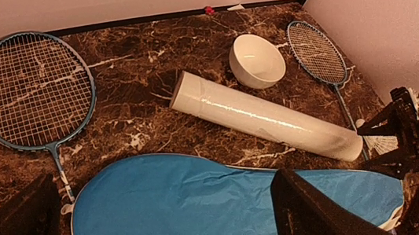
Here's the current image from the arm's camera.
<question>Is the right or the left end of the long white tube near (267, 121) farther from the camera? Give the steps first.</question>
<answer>Ends: right (361, 150); left (175, 89)
Axis, left to right (right, down, forward): (0.91, 0.32, 0.27)
Result: the right end</answer>
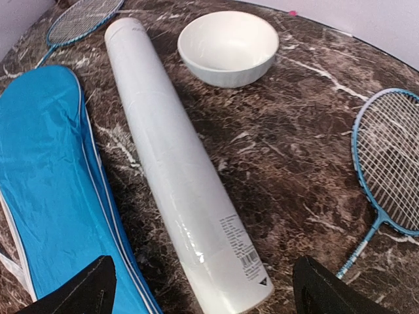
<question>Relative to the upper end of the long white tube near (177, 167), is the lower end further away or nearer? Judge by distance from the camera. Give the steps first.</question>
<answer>Ends: lower (241, 313); upper (122, 18)
Axis, upper to lower (right, down, forward): (0.40, 0.84, -0.36)
Result: nearer</answer>
